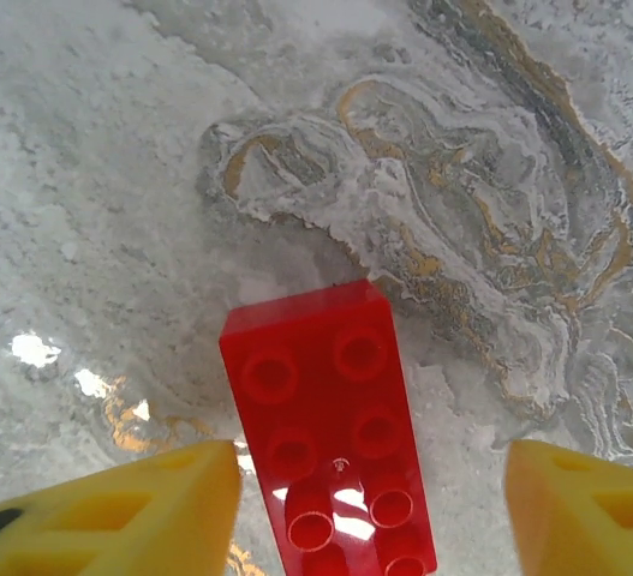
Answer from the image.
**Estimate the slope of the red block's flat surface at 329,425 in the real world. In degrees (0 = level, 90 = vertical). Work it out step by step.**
Normal (right, down, forward): x=0.07, y=0.24, z=-0.97
Up: x=0.08, y=0.22, z=-0.97
Result: 1°

